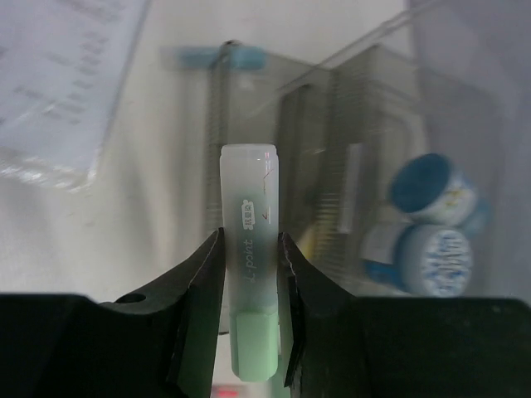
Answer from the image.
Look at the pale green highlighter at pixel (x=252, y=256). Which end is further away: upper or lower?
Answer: lower
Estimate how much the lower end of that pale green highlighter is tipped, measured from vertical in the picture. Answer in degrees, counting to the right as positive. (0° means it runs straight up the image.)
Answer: 1
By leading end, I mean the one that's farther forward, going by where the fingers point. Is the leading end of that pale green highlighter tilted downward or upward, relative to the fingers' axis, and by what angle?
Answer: up by 50°
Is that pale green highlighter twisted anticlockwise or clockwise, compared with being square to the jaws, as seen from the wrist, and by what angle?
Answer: anticlockwise by 2°
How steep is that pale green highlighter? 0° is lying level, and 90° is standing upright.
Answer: 8°
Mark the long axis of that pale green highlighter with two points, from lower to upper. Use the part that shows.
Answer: (x=255, y=382) and (x=249, y=143)
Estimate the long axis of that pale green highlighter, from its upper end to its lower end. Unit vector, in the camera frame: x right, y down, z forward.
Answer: (0.01, 0.98, 0.18)
